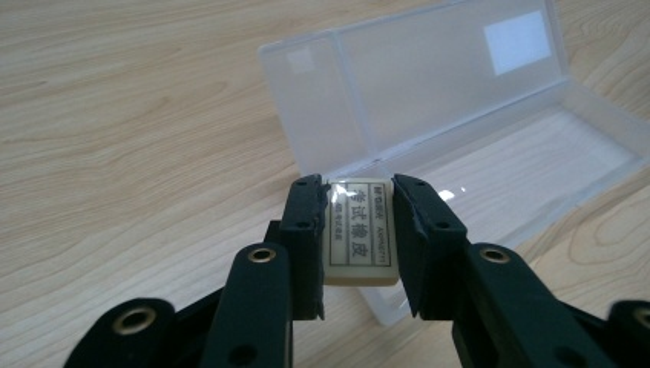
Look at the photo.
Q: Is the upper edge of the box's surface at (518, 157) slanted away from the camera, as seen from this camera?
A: Yes.
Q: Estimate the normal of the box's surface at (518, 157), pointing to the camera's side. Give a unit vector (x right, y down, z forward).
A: [0.04, -0.60, -0.80]
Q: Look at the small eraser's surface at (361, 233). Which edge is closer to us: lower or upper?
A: Lower.
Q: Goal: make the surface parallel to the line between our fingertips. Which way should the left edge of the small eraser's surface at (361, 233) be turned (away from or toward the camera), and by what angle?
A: 0 degrees.
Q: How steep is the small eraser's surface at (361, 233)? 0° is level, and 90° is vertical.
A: 3 degrees.
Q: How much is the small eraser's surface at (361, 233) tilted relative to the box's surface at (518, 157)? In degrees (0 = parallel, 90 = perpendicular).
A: 3 degrees.
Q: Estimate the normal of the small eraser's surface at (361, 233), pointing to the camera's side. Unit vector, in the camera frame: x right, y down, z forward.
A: [-0.01, -0.59, -0.81]
